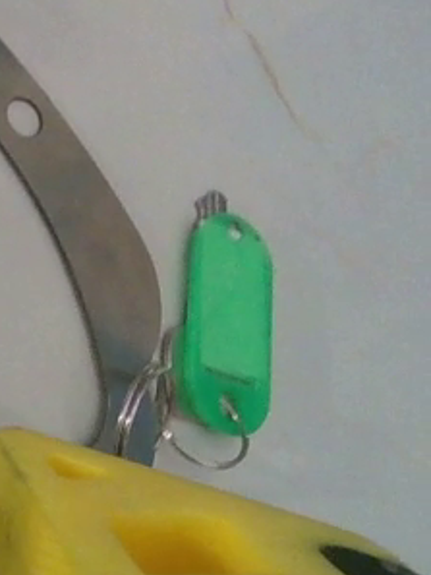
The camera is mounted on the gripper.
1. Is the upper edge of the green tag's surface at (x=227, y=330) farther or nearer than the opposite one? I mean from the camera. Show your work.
Normal (right, down, forward): [0.70, -0.16, -0.70]
Result: farther
